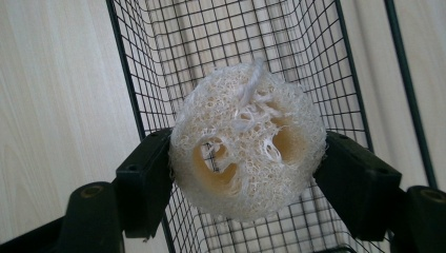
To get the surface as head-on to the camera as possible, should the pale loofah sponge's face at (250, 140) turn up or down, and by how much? Turn it up by 13°.
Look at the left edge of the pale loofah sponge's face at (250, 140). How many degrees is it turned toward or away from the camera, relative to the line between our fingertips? Toward the camera by 2°.
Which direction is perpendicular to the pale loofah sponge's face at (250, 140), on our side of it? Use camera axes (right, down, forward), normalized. [0.05, 0.15, -0.99]
